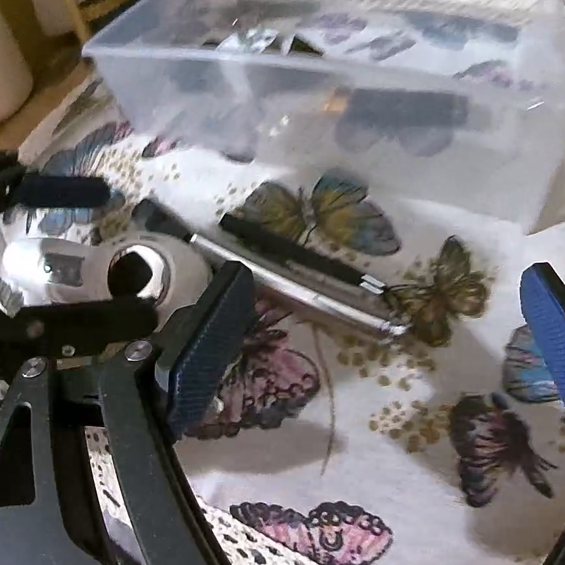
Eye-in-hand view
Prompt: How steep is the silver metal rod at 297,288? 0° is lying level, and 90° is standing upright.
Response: 7°

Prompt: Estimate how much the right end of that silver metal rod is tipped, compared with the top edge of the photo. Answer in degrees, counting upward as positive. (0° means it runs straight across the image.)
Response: -27

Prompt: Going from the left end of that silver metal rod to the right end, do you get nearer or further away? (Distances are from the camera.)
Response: nearer

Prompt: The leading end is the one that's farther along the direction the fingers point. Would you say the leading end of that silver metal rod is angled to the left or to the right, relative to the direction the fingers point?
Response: left

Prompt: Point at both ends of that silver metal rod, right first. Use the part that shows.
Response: 404,338 and 193,230

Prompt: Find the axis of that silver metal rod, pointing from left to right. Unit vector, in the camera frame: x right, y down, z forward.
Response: [0.84, 0.43, -0.33]

